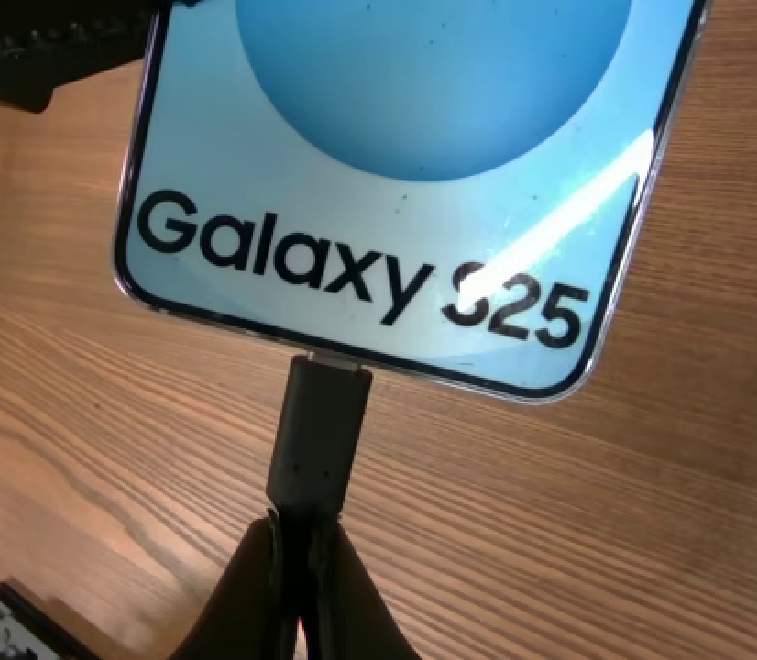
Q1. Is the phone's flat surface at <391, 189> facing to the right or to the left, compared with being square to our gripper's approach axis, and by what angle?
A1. To the left by 6°

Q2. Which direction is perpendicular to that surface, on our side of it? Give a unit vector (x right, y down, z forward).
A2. (0.02, 0.09, -1.00)

